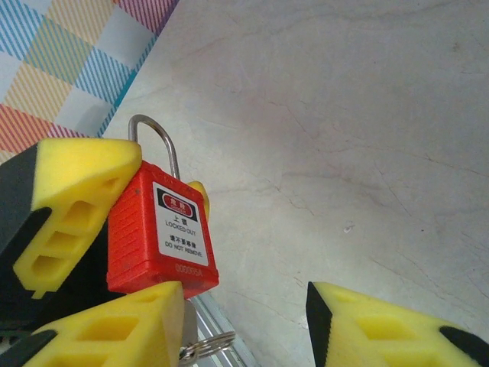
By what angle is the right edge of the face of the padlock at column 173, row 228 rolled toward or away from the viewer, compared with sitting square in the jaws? 55 degrees away from the viewer.
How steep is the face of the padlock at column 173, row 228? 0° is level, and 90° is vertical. 85 degrees.
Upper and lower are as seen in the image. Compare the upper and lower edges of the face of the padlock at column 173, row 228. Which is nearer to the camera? The lower edge.
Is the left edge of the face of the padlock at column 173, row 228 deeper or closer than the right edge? Closer.
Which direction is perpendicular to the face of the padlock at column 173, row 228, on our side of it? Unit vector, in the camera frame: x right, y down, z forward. (0.81, -0.47, -0.34)
